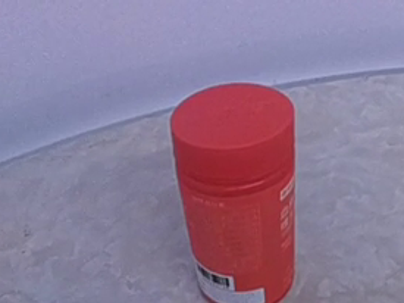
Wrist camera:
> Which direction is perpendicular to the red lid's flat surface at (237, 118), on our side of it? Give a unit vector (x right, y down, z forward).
[-0.13, -0.78, -0.61]
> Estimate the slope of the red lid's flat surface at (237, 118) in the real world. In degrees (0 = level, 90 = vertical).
3°
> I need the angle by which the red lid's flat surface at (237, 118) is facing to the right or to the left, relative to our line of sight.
Left by 8°
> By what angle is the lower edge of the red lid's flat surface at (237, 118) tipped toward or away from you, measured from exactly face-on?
Toward by 55°
